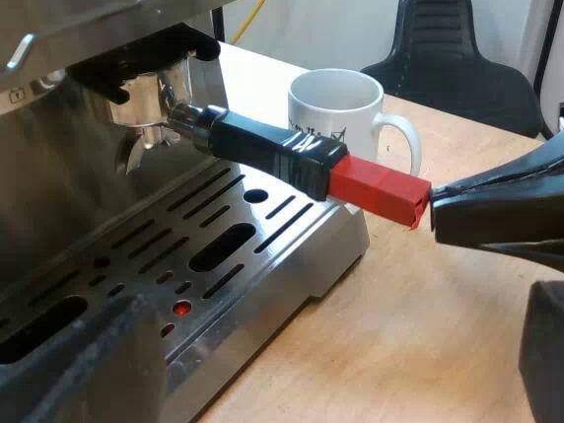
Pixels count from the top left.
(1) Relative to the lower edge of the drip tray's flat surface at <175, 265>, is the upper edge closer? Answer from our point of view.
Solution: No.
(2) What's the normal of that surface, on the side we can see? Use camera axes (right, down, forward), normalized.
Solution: (-0.01, -0.79, -0.62)
